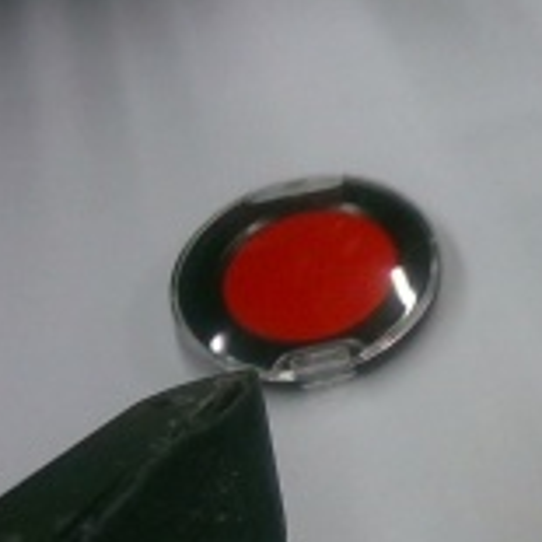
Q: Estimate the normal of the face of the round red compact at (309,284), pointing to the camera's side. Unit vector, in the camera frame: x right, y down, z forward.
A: (-0.30, -0.62, -0.73)
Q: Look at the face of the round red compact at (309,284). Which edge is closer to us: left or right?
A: the right edge
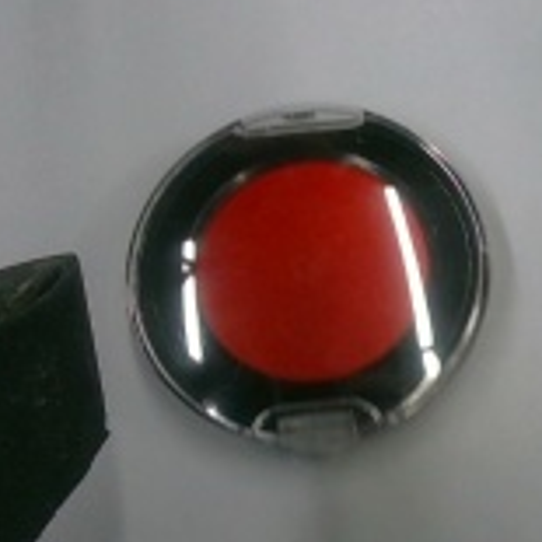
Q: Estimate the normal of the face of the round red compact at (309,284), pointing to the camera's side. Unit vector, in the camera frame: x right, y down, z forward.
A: (-0.18, -0.33, -0.93)
